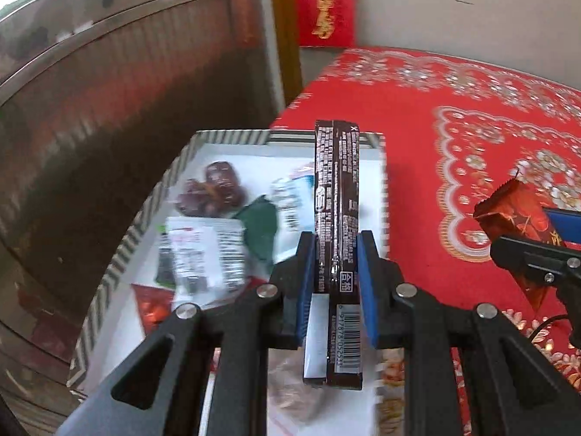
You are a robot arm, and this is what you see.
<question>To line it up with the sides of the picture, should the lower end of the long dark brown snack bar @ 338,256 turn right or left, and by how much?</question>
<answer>Turn it 3° left.</answer>
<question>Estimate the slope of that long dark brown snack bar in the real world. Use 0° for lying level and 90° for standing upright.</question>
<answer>18°.</answer>
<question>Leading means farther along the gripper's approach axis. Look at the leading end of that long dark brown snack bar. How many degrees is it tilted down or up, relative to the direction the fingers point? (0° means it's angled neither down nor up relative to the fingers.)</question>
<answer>44° up.</answer>
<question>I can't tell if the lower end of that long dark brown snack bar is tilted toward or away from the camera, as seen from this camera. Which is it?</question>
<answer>Toward.</answer>
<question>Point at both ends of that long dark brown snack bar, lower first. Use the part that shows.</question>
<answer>345,390 and 331,120</answer>
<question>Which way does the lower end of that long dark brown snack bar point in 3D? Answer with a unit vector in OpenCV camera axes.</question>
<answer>[-0.03, 0.94, -0.34]</answer>
